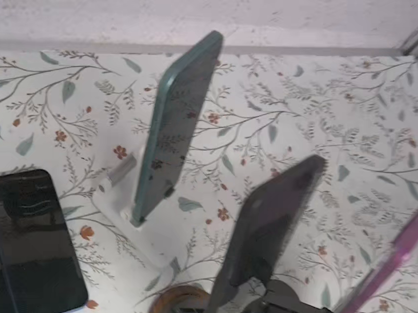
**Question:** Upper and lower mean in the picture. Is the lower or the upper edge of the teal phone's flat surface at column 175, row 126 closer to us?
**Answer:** Upper.

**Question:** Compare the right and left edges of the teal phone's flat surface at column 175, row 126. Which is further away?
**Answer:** Right.

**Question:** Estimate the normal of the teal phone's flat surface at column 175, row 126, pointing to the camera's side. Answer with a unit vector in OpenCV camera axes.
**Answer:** (0.81, 0.54, -0.22)

